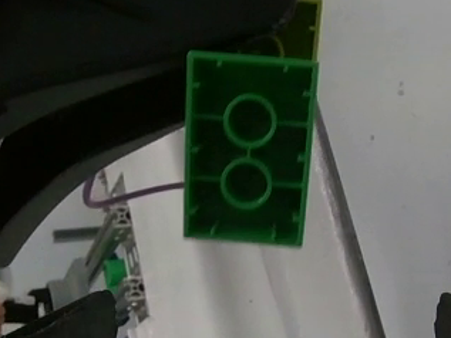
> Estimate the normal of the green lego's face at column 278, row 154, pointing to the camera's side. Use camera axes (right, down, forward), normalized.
x=-0.10, y=0.05, z=-0.99
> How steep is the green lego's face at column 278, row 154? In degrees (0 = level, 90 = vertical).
59 deg
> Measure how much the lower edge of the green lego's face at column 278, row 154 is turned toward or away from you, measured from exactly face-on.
1 deg away from me
